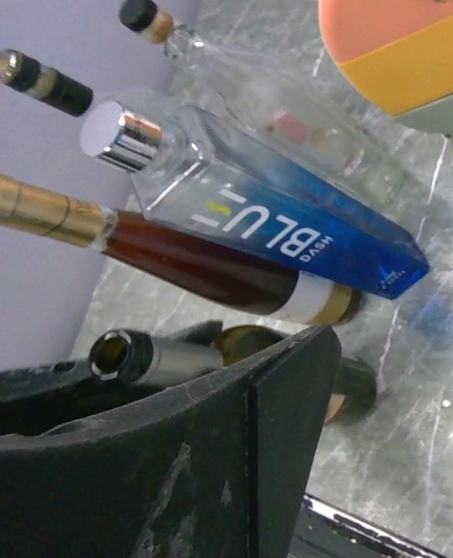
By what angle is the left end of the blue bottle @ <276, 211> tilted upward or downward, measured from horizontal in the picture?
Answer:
24° up
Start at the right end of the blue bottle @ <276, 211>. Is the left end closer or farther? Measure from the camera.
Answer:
closer
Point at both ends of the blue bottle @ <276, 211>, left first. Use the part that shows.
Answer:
<82, 125> and <425, 277>
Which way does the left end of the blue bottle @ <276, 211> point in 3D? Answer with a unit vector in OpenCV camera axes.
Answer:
[-0.77, -0.22, -0.60]
